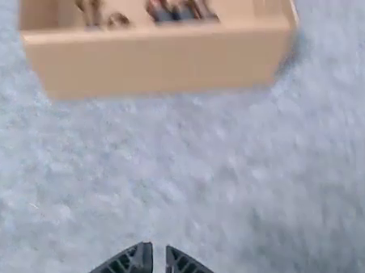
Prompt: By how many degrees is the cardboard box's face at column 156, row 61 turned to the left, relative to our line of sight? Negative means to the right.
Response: -2

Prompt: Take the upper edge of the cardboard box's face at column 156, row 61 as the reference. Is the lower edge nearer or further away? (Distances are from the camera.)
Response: further away

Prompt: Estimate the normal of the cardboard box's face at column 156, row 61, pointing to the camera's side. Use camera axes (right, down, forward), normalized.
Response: [0.06, 0.87, -0.50]

